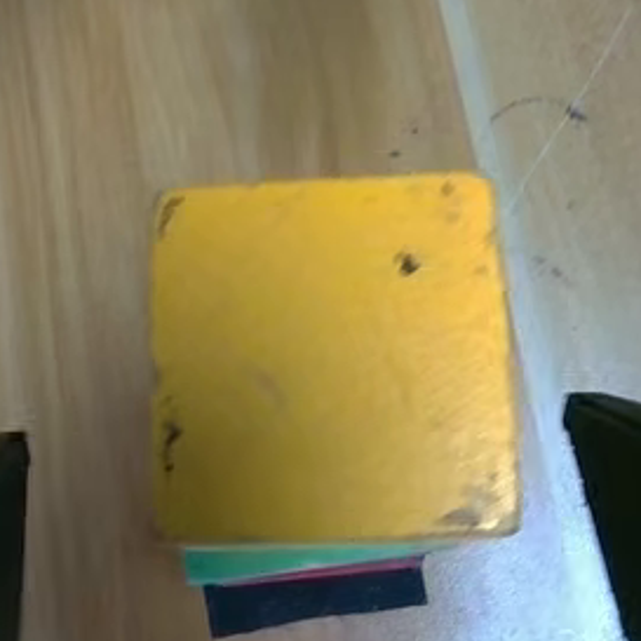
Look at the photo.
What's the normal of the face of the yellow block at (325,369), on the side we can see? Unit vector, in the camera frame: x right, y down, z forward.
[0.02, -0.24, -0.97]

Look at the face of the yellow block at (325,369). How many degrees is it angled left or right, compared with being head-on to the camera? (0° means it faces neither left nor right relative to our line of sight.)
right by 2°

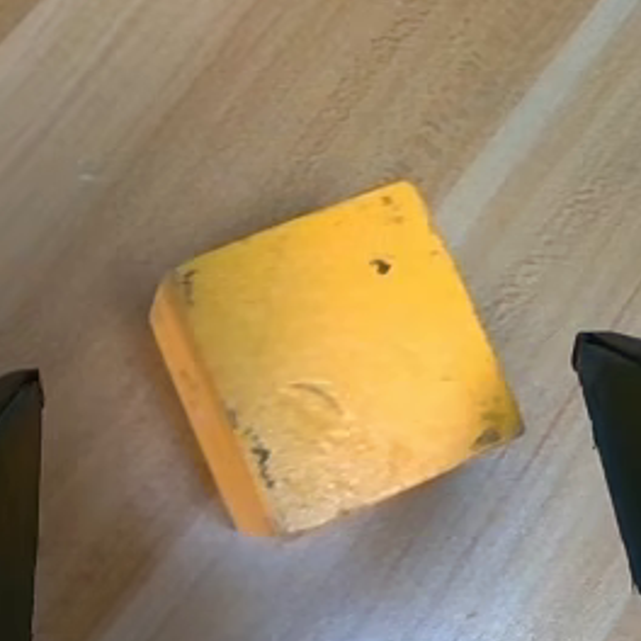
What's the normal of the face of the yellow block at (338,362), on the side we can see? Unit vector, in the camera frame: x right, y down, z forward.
[0.20, -0.19, -0.96]

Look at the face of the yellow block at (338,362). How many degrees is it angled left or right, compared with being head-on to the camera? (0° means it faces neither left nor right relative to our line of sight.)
right by 13°

